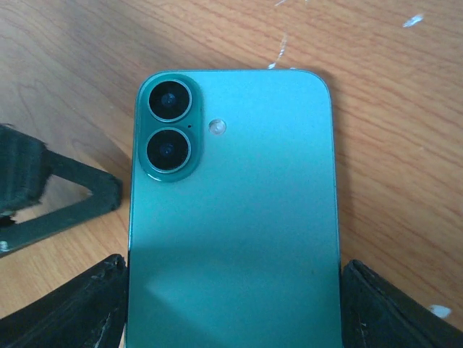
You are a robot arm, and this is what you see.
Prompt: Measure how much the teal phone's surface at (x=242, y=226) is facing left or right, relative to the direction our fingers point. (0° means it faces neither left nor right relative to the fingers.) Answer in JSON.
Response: {"direction": "none", "degrees": 0}

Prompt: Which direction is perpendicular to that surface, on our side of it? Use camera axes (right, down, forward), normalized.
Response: (-0.03, -0.16, -0.99)

